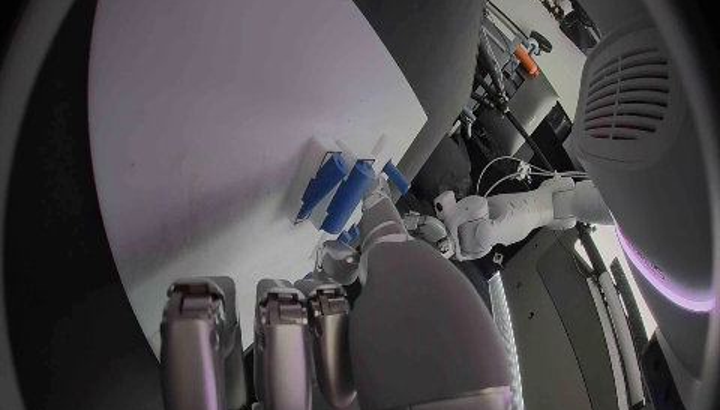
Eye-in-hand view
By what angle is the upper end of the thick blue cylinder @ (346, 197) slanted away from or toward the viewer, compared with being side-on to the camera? toward by 26°
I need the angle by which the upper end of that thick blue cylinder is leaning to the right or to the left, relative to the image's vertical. right by 31°
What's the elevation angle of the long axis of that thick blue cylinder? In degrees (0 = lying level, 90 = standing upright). 2°
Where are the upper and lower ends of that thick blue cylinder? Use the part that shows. (368, 162) and (325, 233)
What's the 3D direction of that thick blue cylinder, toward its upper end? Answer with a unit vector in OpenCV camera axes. (0.58, -0.71, -0.41)
